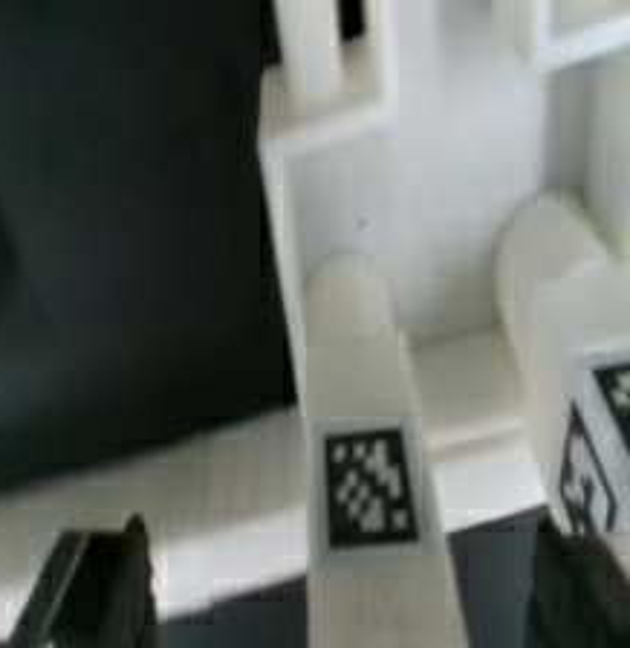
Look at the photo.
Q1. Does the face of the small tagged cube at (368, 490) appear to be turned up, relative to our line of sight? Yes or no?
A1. Yes

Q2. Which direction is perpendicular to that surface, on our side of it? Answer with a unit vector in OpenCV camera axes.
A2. [-0.09, -0.80, -0.59]

